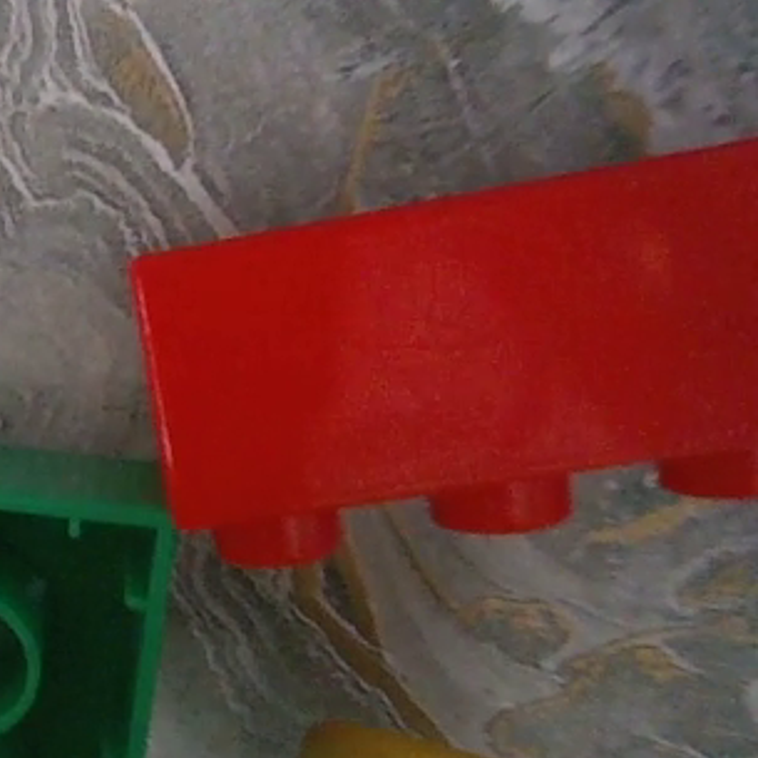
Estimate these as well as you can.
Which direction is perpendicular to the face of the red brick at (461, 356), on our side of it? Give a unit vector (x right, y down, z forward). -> x=0.23, y=0.09, z=-0.97
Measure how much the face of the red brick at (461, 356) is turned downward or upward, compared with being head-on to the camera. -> 4° down
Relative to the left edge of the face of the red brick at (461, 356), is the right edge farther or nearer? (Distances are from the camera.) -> farther
